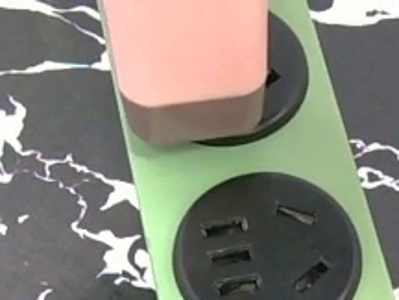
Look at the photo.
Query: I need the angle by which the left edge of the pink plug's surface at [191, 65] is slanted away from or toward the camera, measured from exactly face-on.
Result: toward by 7 degrees
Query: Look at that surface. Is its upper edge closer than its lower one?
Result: yes
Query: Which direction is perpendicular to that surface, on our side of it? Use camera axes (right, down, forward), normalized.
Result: (0.10, 0.71, -0.70)
